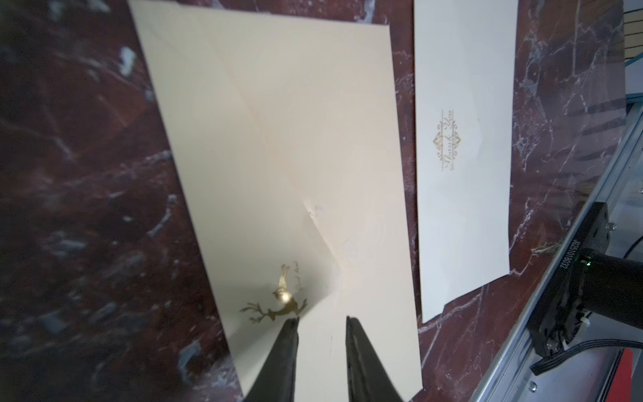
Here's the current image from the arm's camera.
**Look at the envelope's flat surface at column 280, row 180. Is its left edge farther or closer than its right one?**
Closer.

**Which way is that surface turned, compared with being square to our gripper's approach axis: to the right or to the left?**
Right.

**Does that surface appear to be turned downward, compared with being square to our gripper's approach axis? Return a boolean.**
False

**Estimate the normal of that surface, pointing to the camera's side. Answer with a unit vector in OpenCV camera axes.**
x=0.46, y=0.11, z=-0.88

